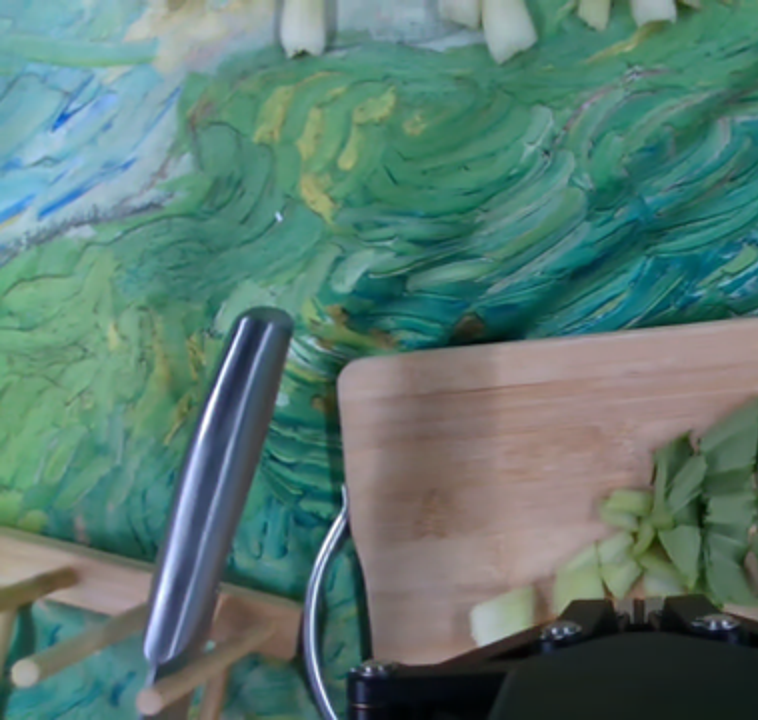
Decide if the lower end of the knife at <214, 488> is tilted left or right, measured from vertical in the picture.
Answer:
left
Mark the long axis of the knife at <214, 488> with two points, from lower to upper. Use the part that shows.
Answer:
<157, 686> and <266, 307>
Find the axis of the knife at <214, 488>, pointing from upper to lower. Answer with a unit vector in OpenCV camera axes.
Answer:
(-0.26, 0.96, 0.03)
